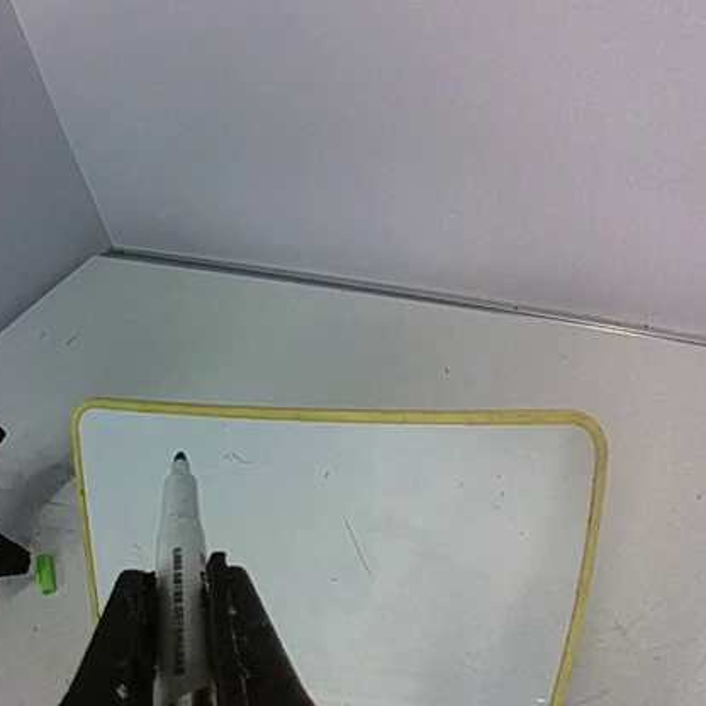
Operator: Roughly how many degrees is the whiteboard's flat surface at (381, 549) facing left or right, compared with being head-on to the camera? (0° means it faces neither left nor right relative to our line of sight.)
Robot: 13 deg left.
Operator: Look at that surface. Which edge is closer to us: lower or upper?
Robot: Upper.
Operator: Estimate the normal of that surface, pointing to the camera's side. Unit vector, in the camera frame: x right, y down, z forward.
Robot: [-0.23, 0.14, -0.96]
